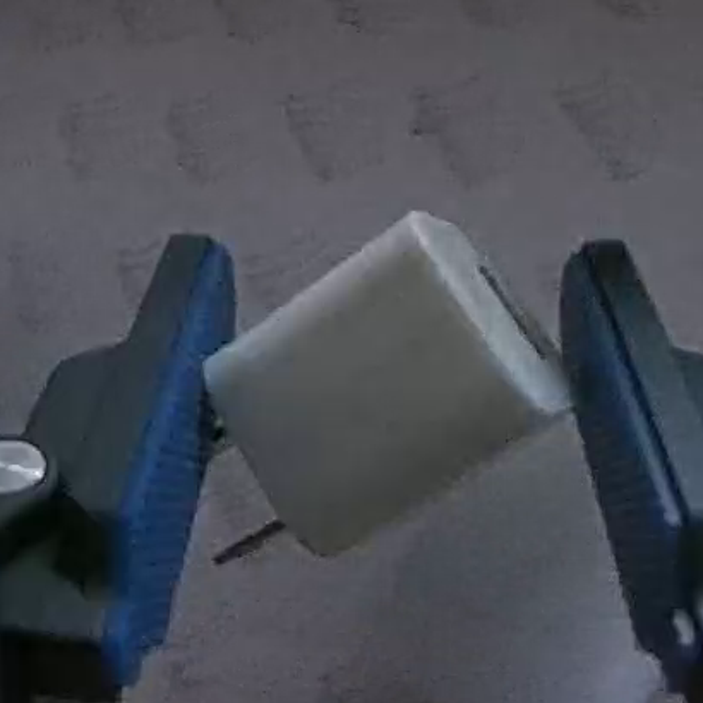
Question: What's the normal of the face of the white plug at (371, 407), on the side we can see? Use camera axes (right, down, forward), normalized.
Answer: [-0.25, 0.08, -0.96]

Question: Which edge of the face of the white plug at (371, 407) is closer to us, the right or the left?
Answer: Right

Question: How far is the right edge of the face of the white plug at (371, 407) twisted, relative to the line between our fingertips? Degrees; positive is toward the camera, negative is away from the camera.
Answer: 13

